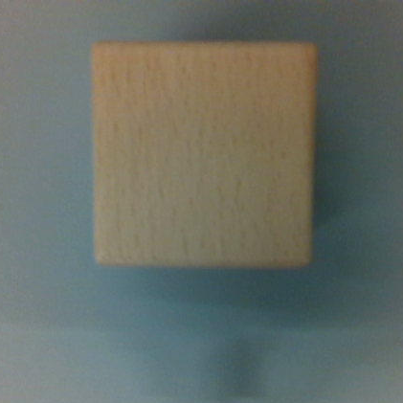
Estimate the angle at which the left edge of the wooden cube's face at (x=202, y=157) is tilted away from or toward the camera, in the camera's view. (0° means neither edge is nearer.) 2 degrees away from the camera.
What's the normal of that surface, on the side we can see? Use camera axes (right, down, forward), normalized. x=-0.03, y=0.04, z=-1.00
